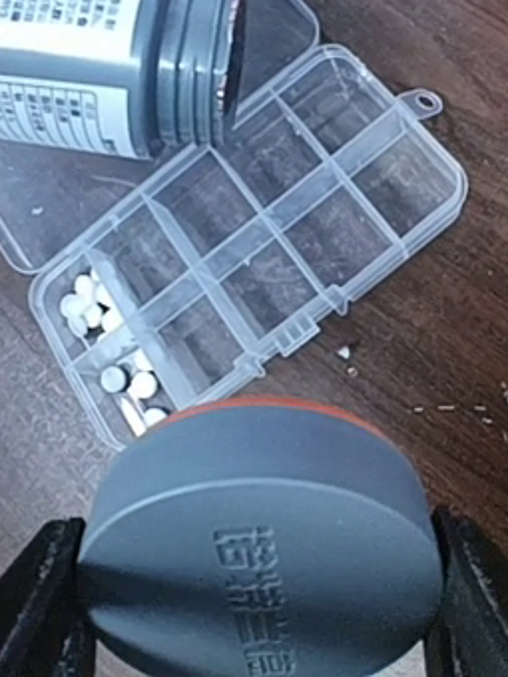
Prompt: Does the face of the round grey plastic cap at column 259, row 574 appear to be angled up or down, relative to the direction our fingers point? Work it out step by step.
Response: Normal (right, down, forward): (0.00, 0.44, -0.90)
Fingers: (0.00, -0.59, 0.81)
Result: up

